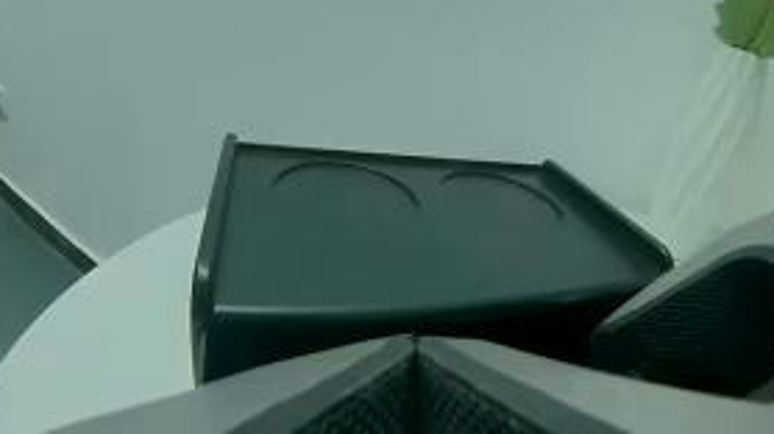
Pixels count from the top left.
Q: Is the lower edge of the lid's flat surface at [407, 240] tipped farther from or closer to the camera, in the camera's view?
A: closer to the camera
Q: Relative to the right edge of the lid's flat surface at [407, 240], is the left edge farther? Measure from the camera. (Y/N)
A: N
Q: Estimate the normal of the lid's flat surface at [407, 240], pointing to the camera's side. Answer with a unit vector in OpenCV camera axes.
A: [0.19, -0.83, -0.53]
